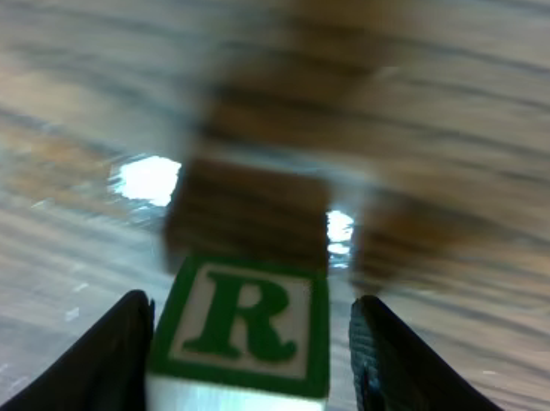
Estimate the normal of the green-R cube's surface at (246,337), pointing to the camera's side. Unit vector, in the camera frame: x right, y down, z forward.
x=0.06, y=-0.76, z=-0.65
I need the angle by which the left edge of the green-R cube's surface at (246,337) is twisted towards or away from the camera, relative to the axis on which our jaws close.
towards by 2°
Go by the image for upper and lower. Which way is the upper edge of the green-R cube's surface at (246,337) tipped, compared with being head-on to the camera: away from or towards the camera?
away
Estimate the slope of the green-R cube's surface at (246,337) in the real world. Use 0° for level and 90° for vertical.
85°
